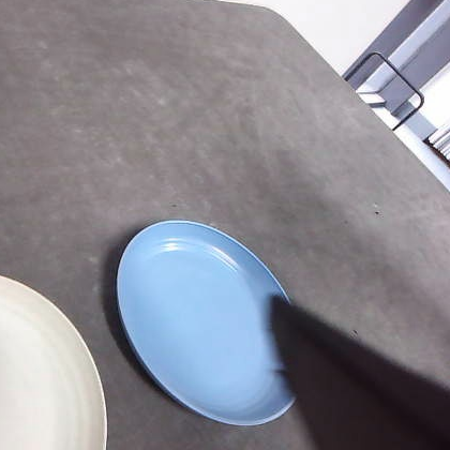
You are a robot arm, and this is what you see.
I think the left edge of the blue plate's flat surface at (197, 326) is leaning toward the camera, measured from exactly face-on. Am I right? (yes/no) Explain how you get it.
Normal (right, down, forward): [0.56, -0.58, -0.59]
Result: Yes.
